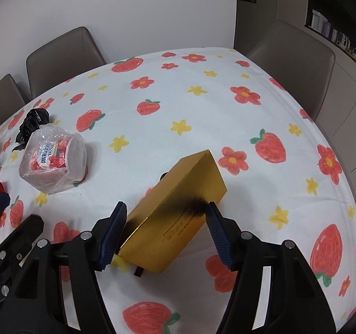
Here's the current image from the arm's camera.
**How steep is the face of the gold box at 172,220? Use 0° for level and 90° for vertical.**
51 deg

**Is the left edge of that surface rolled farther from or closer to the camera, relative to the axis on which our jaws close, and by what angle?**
closer to the camera by 32 deg

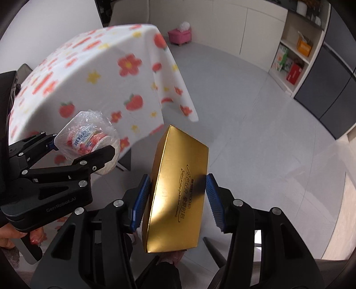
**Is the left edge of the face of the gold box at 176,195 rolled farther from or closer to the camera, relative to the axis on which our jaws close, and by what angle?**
closer to the camera by 35 deg

